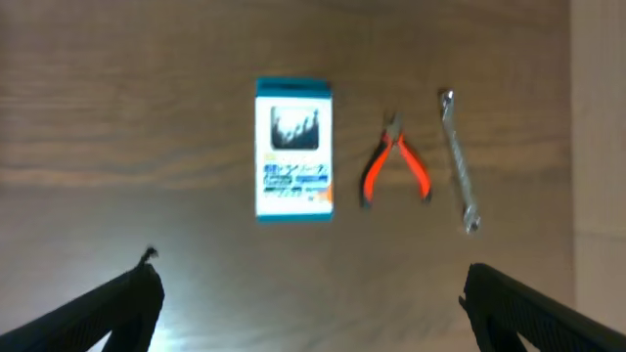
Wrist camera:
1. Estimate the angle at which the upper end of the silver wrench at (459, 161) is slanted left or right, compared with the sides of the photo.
15 degrees left
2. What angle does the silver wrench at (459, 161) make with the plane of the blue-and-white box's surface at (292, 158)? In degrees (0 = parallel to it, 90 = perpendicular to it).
4 degrees
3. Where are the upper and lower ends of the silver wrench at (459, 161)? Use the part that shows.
(440, 92) and (477, 232)
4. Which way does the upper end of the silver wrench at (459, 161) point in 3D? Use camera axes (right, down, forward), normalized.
x=-0.24, y=-0.97, z=0.03
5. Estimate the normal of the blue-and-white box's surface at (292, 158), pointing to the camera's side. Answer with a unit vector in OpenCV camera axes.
x=0.17, y=0.00, z=-0.99
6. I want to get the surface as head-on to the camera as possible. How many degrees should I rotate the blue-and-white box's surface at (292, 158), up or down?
Turn it 3 degrees down
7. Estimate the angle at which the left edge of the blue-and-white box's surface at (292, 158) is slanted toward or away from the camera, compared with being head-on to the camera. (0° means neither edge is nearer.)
6 degrees toward the camera
